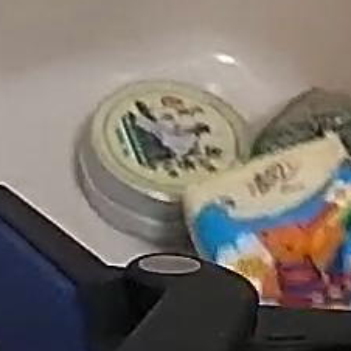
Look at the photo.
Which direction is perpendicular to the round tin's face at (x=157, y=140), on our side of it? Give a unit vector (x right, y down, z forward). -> [0.21, -0.69, -0.69]
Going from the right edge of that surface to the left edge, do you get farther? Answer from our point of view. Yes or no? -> No
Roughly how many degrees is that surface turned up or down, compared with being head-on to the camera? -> 47° up
